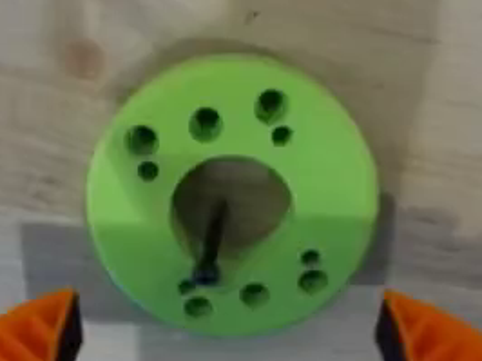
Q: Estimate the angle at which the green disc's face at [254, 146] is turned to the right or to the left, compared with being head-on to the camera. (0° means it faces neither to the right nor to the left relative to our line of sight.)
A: right by 2 deg
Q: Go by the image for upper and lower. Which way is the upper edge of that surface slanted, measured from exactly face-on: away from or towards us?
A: towards
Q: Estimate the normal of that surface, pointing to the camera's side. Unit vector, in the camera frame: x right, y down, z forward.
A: [0.01, 0.33, -0.94]
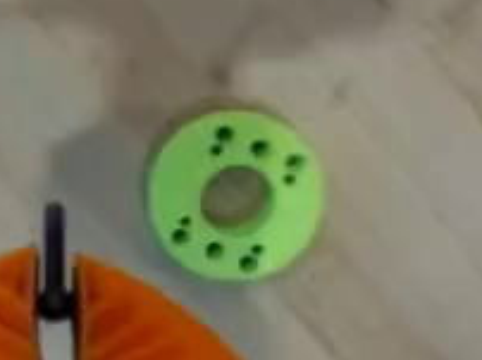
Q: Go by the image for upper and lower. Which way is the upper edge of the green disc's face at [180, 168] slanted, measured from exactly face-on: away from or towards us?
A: towards
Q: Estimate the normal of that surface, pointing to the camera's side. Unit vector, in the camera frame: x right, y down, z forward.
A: [0.16, 0.23, -0.96]
